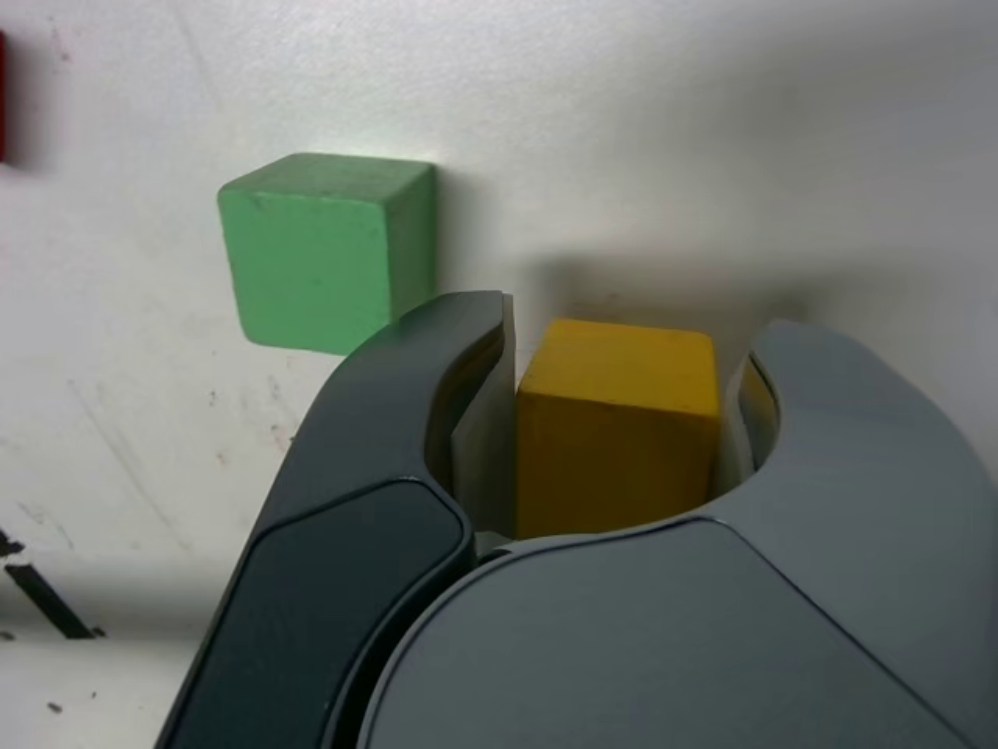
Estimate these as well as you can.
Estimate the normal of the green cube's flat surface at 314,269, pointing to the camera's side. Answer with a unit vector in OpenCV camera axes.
[-0.16, 0.51, -0.85]
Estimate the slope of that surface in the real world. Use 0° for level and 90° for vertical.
1 deg
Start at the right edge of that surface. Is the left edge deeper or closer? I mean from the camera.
deeper
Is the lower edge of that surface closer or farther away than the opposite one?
farther away
